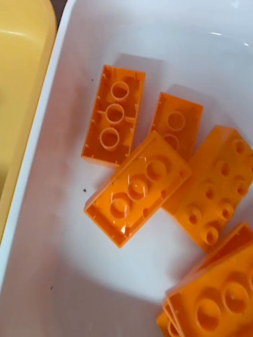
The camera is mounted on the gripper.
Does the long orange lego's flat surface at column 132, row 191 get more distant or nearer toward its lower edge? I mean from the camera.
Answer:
more distant
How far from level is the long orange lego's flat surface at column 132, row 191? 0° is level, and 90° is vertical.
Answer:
24°
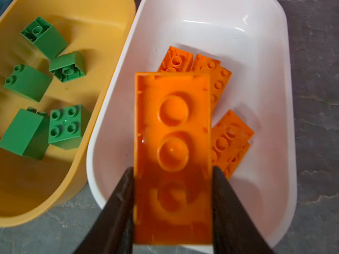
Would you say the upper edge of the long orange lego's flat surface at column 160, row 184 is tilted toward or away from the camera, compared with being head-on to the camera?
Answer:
toward
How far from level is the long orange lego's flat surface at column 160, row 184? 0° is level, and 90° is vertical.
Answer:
19°
